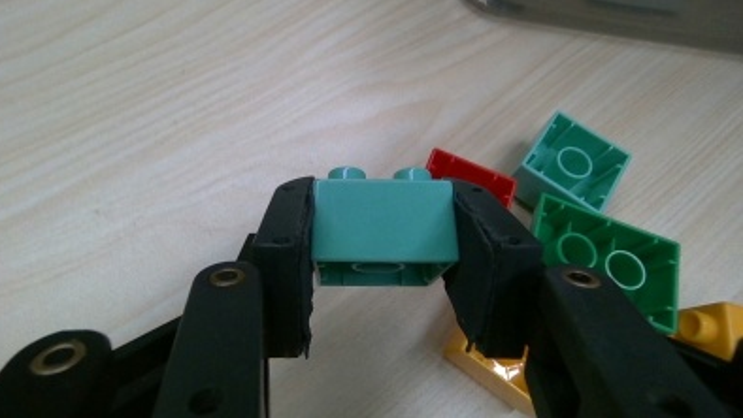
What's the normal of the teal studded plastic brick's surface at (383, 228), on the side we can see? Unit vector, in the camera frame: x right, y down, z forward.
(0.04, -0.32, -0.95)

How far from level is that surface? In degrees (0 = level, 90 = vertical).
6°

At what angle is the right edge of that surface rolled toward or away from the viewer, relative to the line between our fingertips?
1° toward the viewer

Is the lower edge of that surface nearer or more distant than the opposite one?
nearer

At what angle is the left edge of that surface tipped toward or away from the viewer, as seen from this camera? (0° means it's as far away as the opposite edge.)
4° toward the viewer

